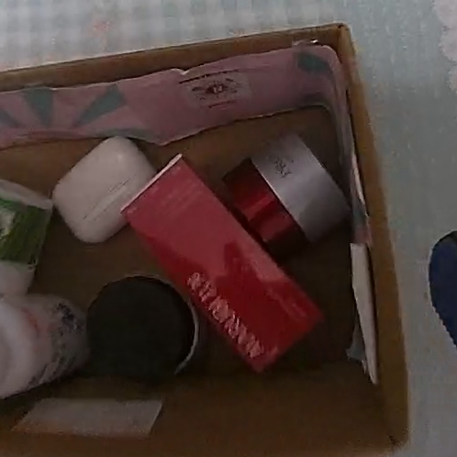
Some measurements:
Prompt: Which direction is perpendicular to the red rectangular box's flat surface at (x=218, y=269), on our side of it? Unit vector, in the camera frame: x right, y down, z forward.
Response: x=-0.16, y=0.00, z=-0.99

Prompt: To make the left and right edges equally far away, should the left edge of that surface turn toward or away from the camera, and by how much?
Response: Turn it toward the camera by 10 degrees.

